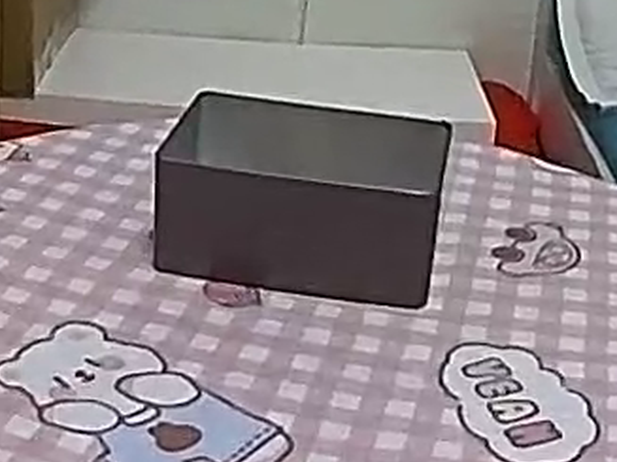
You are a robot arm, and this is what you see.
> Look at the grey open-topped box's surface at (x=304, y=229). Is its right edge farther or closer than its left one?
closer
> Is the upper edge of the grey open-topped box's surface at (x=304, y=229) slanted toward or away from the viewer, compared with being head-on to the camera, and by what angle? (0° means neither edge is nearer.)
28 degrees toward
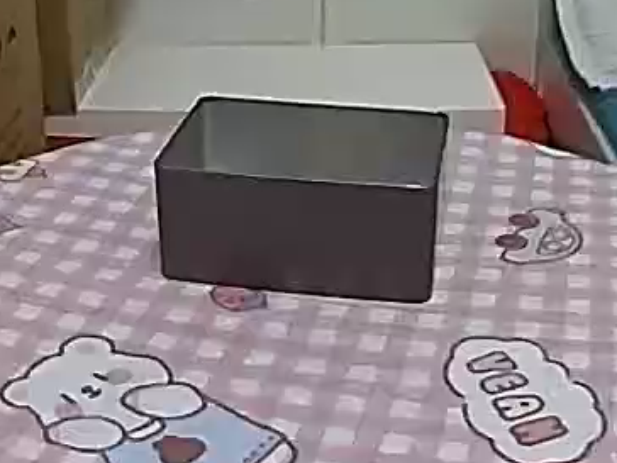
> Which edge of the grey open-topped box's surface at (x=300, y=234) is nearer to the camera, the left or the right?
right
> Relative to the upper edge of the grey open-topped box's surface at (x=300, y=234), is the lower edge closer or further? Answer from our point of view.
further
